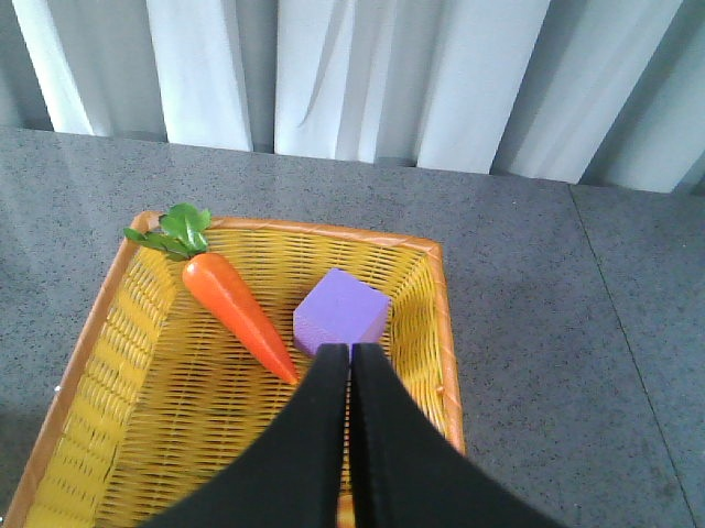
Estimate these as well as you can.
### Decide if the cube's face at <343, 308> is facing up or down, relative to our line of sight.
Up

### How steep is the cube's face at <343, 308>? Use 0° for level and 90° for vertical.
4°

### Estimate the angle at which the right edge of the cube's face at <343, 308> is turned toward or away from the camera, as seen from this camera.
4° away

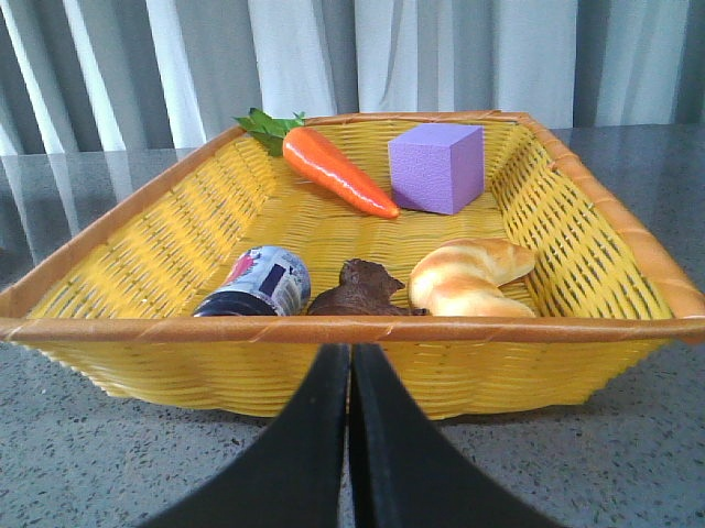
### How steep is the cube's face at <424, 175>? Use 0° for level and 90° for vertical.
89°

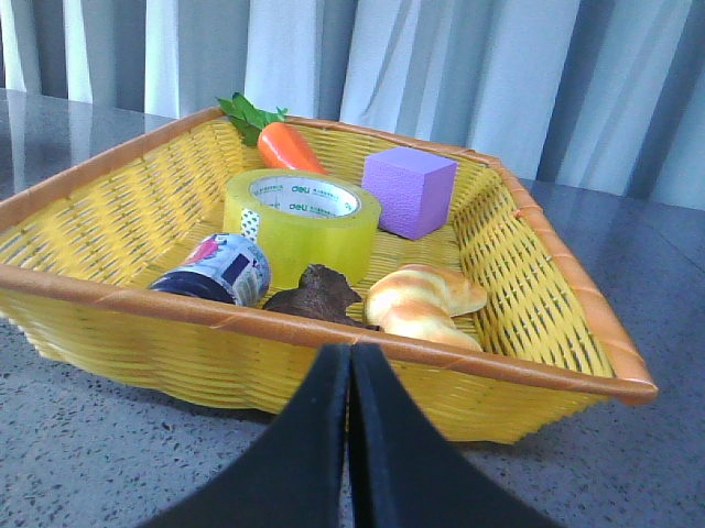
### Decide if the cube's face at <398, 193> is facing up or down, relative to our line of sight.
Down

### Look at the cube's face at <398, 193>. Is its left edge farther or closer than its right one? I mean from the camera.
Farther

